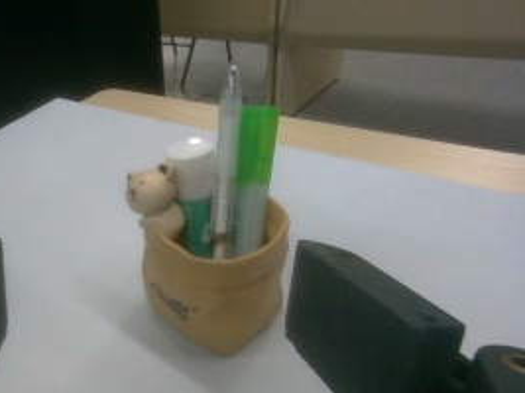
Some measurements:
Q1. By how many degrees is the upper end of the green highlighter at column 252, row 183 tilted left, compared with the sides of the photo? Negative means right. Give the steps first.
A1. Ends: upper column 261, row 106; lower column 243, row 257
Result: -7

